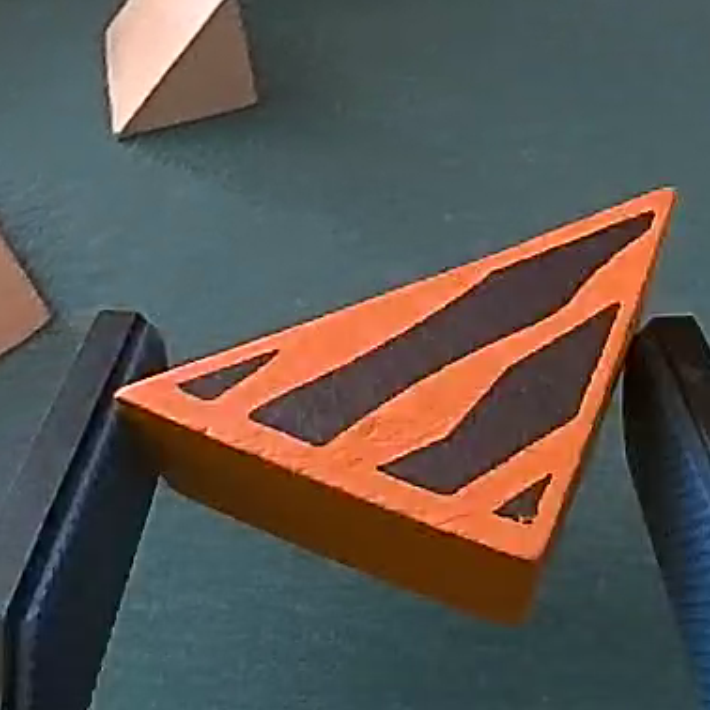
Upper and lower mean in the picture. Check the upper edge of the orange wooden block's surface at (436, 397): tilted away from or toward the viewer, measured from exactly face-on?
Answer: away
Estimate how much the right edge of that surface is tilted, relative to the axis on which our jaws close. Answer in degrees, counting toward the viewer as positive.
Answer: 2
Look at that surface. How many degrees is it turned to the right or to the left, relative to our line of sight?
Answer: 0°
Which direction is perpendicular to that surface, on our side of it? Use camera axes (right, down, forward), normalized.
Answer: [-0.05, -0.47, -0.88]
